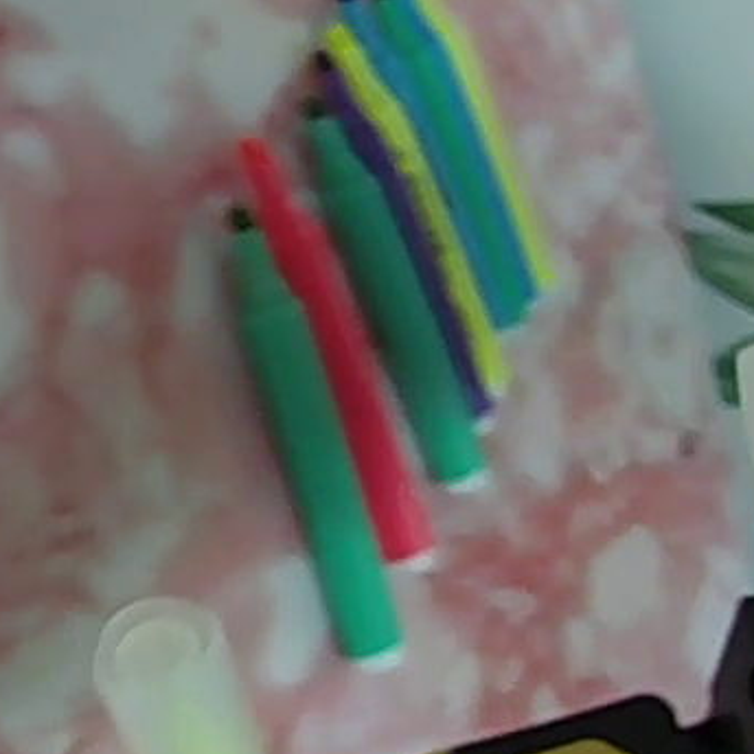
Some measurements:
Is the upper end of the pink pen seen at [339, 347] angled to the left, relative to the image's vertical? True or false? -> True
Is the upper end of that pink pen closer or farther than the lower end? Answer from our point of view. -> Closer
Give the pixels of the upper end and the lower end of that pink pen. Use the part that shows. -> [253, 135] and [419, 561]
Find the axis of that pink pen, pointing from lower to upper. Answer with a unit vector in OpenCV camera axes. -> [-0.36, -0.91, -0.21]
